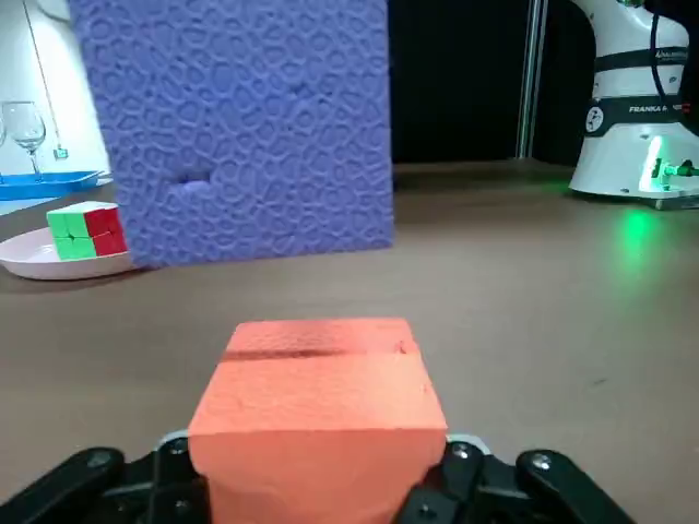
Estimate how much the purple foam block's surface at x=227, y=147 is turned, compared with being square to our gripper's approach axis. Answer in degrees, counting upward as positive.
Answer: -1
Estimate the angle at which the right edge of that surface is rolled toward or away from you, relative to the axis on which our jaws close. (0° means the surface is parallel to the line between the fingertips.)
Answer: away by 3 deg
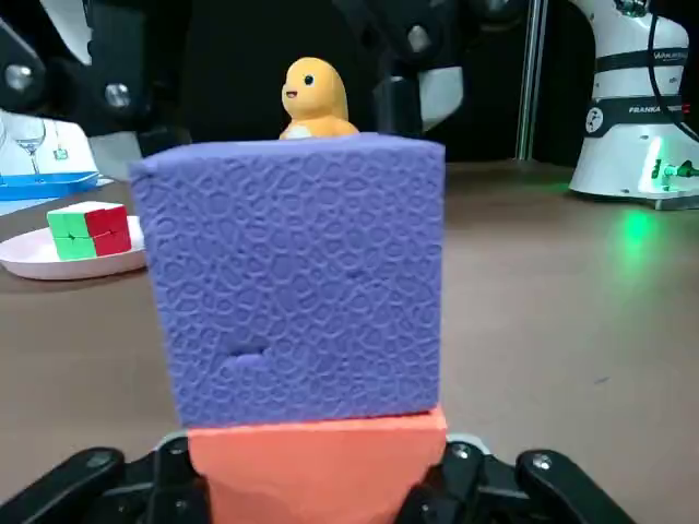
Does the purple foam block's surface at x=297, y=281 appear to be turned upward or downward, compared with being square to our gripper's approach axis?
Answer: down
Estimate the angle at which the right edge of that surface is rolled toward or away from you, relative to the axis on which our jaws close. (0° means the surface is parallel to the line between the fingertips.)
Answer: away by 7 deg
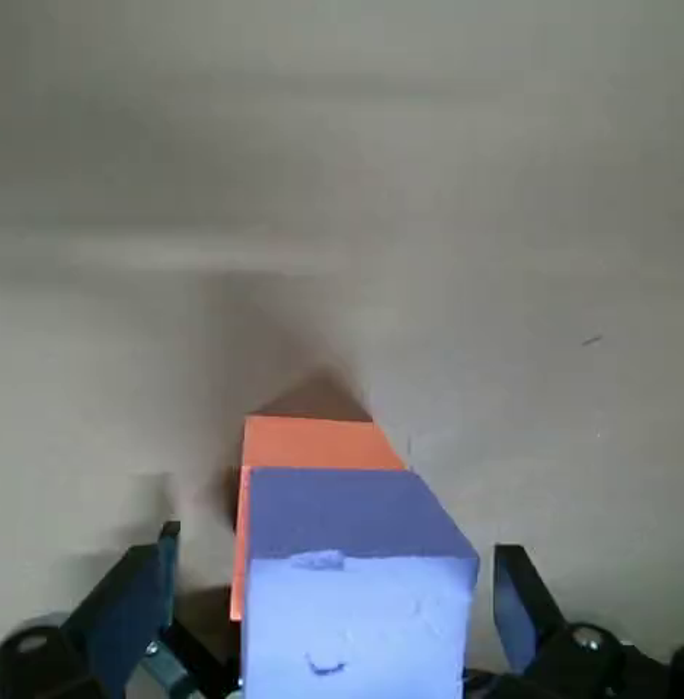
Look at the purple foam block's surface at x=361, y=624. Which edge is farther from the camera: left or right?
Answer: right
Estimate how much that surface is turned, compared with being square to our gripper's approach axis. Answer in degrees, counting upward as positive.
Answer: -2
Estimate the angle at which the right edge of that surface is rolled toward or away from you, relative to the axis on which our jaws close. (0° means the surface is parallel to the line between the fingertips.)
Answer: away by 10 deg
